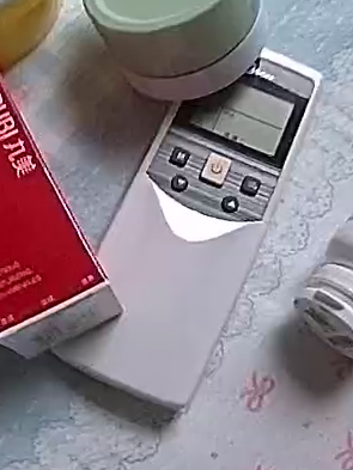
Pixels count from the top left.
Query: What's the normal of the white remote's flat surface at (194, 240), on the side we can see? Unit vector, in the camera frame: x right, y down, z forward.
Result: (0.10, -0.25, -0.96)
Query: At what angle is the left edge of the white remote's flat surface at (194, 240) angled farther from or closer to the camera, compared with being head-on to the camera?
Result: 7° closer to the camera
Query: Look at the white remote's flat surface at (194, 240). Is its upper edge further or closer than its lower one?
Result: further
